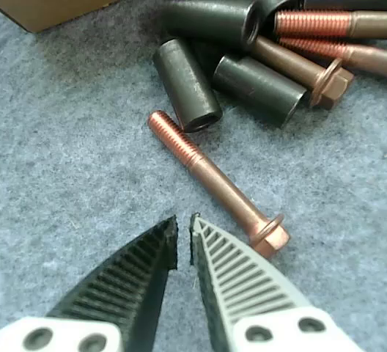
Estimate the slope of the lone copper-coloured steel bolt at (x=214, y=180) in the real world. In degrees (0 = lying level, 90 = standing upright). 5 degrees.
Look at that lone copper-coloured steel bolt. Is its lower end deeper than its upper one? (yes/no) No.
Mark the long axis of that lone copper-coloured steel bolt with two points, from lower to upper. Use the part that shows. (x=280, y=248) and (x=151, y=114)
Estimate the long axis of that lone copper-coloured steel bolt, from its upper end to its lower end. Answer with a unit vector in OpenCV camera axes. x=0.66, y=0.70, z=-0.28
